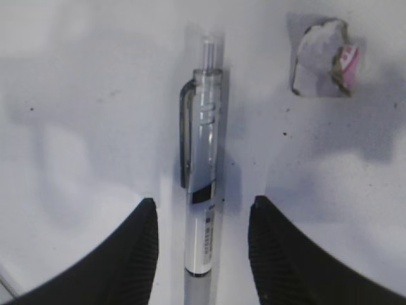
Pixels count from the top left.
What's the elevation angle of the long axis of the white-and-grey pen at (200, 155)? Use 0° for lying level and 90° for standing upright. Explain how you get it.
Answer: Ends: upper (203, 38); lower (198, 277)
Axis, lower to upper (right, down, forward): x=0.02, y=-0.95, z=-0.30
Up: x=-0.16, y=0.32, z=-0.94
Result: 1 degree
